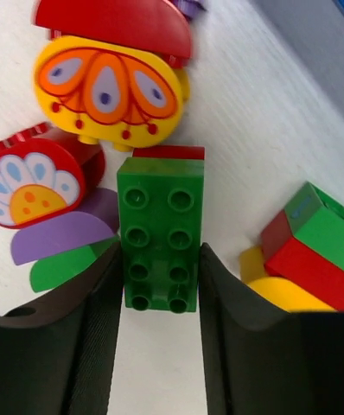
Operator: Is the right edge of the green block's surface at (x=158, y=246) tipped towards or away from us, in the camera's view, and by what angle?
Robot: 7° towards
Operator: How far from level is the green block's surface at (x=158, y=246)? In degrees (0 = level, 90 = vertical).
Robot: 5°
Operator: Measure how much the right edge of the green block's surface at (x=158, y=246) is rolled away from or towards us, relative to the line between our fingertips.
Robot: 3° towards
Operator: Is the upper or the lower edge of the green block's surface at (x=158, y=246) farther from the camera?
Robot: lower
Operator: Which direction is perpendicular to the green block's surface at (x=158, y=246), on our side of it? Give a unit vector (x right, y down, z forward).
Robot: [-0.07, 0.41, -0.91]
